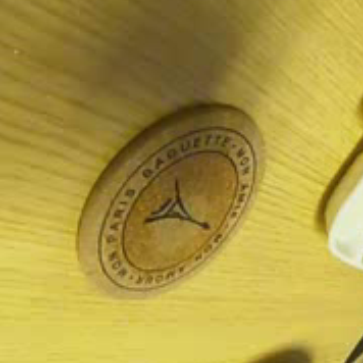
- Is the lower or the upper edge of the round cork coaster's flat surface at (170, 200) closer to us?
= upper
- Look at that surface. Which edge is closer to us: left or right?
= left
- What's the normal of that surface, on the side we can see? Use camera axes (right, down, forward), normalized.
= [0.64, 0.45, -0.63]
